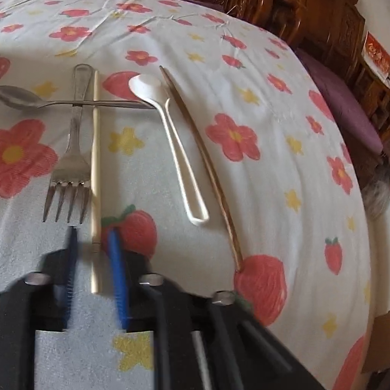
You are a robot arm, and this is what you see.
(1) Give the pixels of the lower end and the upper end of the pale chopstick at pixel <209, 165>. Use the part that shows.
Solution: <241, 270> and <160, 65>
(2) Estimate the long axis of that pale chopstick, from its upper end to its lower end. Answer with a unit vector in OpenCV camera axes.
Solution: (0.29, 0.88, -0.37)
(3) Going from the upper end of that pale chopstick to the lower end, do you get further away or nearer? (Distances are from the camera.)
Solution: Nearer
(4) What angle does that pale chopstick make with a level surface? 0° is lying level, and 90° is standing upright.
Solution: 0 degrees
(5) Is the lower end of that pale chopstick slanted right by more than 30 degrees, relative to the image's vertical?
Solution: No
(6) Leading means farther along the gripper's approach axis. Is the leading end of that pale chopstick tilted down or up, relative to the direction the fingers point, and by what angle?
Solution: Up by 44 degrees
